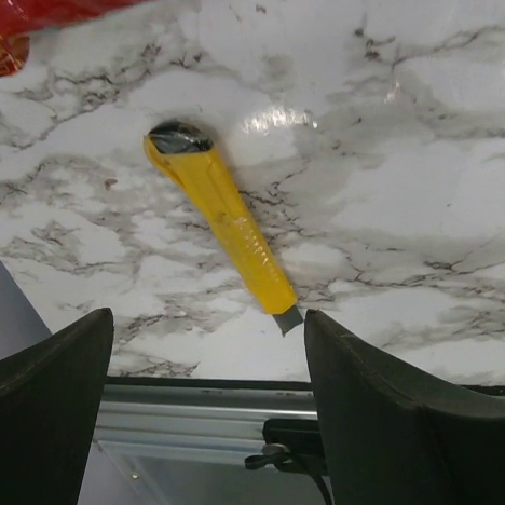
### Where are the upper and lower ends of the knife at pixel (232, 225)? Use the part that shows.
(167, 119) and (295, 327)

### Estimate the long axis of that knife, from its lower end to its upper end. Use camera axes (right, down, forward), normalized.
(-0.44, -0.73, -0.52)

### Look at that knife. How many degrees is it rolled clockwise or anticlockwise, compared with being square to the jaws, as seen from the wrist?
Anticlockwise by 29 degrees

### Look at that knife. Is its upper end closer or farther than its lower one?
Closer

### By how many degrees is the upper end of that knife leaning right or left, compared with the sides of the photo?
Left by 32 degrees

